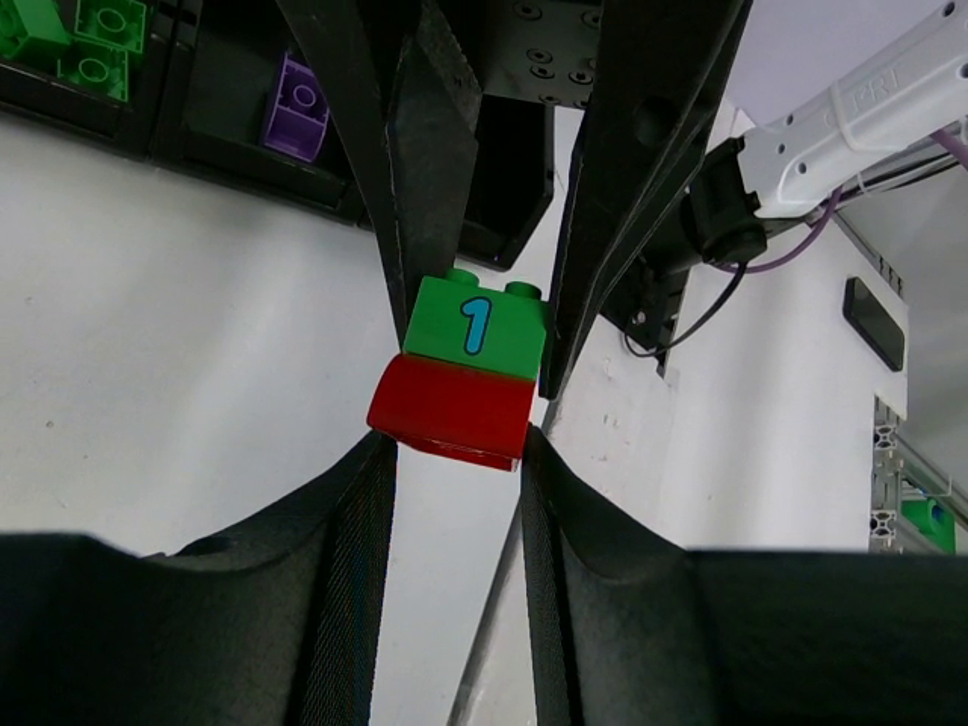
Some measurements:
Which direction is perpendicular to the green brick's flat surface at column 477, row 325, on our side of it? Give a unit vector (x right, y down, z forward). x=0.04, y=-0.27, z=-0.96
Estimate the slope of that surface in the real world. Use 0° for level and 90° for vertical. 32 deg.
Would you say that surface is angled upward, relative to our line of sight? Yes.
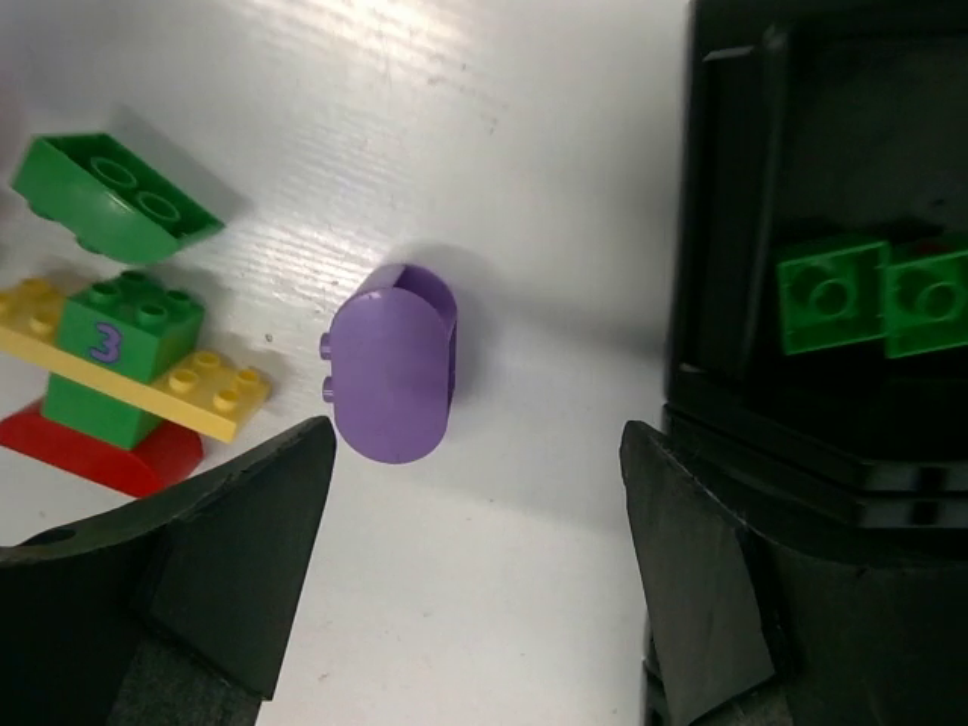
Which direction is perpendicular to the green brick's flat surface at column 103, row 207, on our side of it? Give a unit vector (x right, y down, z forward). x=-0.03, y=0.38, z=-0.92
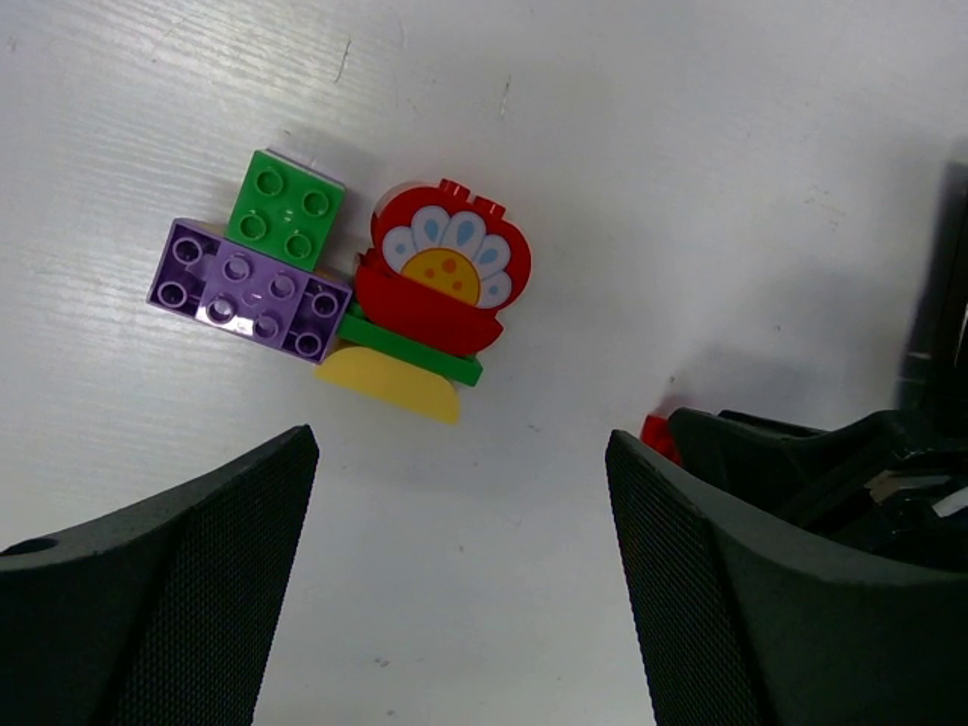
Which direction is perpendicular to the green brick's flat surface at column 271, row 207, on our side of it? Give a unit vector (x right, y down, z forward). x=0.27, y=0.34, z=-0.90
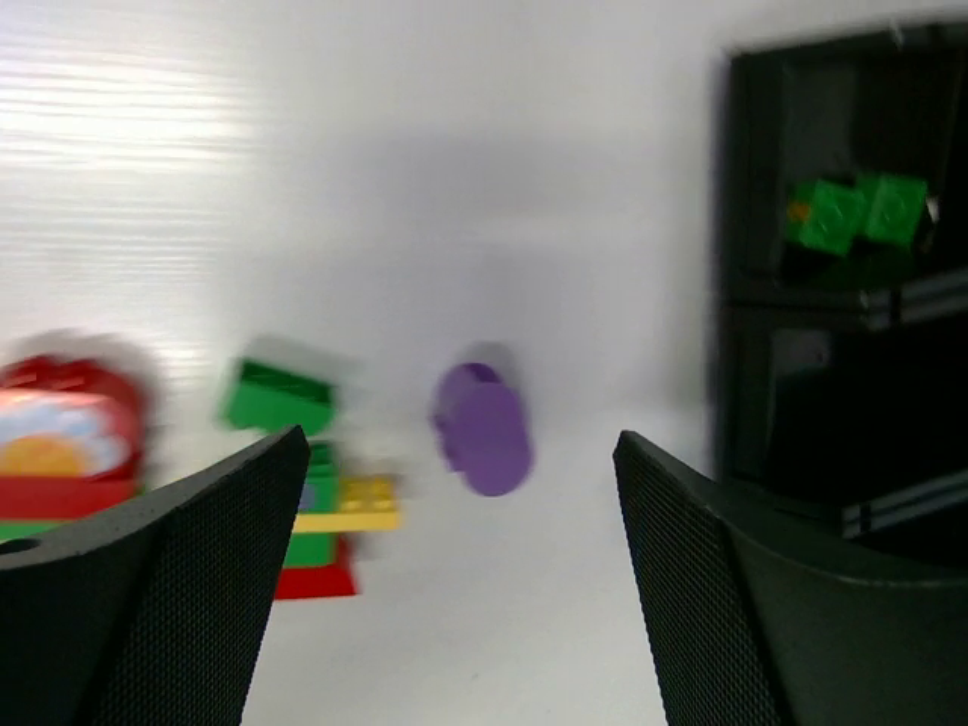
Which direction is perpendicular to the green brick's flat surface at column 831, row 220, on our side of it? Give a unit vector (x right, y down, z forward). x=0.13, y=0.26, z=-0.96
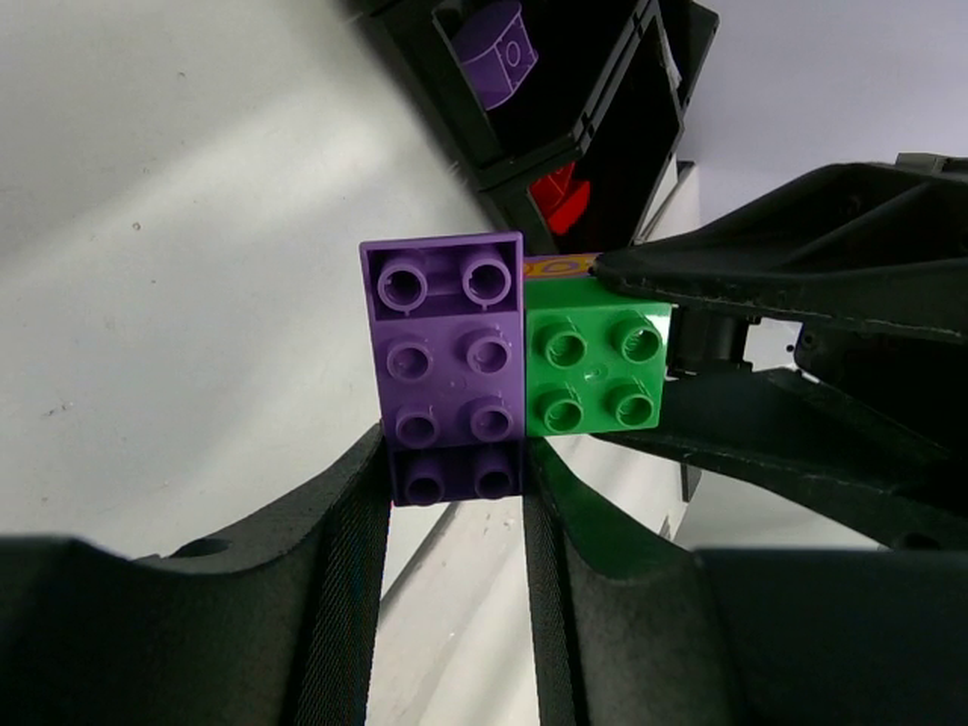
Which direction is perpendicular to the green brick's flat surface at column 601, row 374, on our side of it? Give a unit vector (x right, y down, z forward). x=0.09, y=0.44, z=-0.89
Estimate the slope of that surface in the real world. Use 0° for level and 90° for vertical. 50 deg.
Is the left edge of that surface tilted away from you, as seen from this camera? No.
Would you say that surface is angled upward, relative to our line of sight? No.
